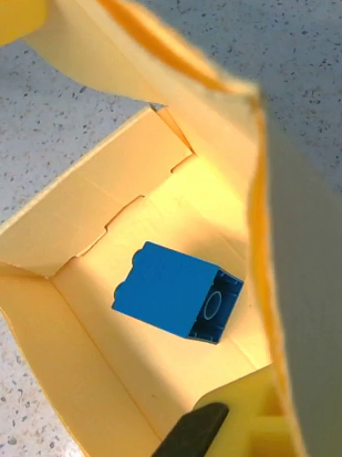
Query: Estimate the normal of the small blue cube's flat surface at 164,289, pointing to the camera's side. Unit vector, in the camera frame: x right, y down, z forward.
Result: x=-0.43, y=-0.26, z=-0.86
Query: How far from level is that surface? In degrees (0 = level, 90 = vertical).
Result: 5°
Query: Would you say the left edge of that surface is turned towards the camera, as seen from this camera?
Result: no
